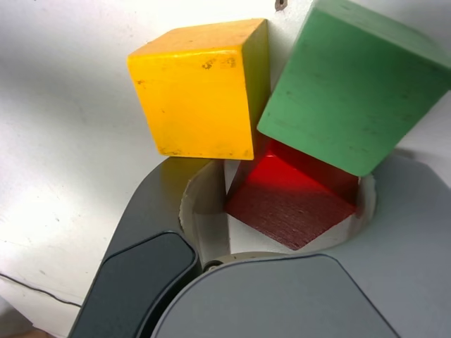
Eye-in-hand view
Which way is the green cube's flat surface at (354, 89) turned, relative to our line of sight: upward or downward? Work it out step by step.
Normal (right, down, forward): x=-0.34, y=0.60, z=-0.73
Result: Down.
